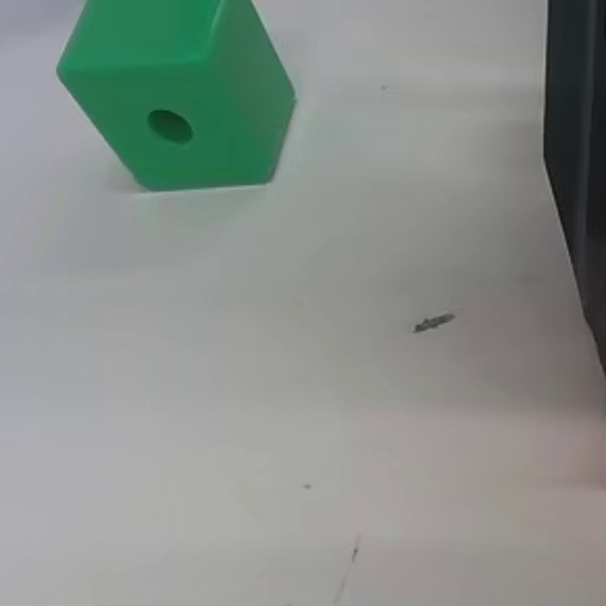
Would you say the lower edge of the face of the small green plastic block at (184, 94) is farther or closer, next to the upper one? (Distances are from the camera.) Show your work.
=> Normal (right, down, forward): (-0.15, 0.79, -0.60)
Result: Farther.
